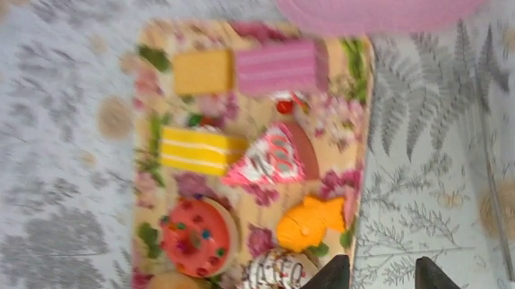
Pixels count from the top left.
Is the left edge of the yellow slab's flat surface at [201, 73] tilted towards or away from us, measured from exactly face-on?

away from us

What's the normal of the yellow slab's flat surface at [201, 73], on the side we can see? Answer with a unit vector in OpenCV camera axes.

x=-0.53, y=-0.05, z=-0.84

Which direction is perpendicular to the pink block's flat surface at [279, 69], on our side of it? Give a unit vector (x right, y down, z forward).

x=-0.51, y=-0.06, z=-0.86

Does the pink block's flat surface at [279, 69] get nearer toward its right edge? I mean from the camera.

yes

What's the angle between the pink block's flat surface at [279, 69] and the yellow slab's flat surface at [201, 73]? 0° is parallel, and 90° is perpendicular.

2 degrees

